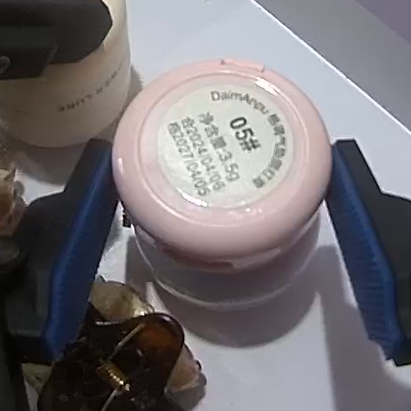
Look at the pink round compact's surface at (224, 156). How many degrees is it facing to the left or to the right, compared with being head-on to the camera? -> 0°
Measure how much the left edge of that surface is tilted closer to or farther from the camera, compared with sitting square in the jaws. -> farther by 1°
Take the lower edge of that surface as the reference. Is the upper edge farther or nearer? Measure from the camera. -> farther
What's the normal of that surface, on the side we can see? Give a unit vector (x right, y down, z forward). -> [-0.04, -0.30, -0.95]
